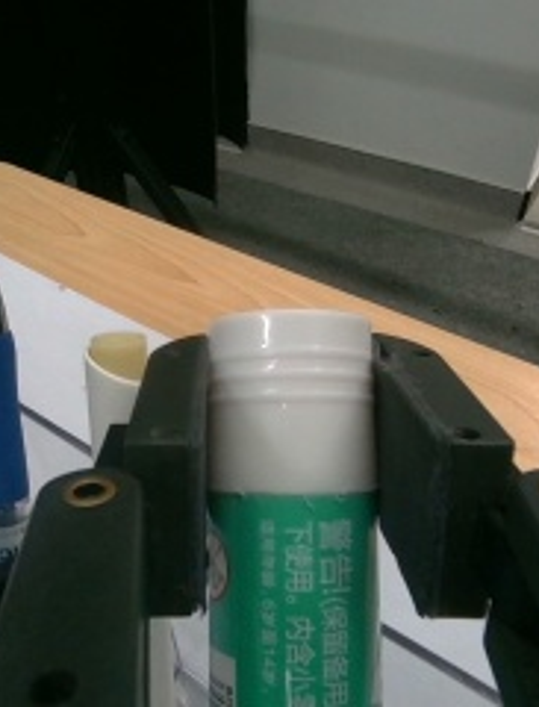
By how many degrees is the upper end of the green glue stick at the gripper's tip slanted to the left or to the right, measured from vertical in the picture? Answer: to the left by 2°
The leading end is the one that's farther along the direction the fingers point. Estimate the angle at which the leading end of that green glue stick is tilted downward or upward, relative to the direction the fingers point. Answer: upward by 65°
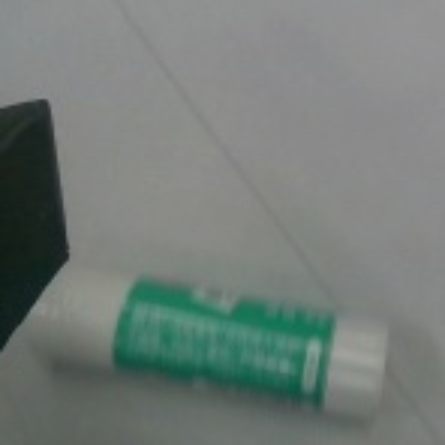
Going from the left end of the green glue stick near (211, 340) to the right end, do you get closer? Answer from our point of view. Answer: yes
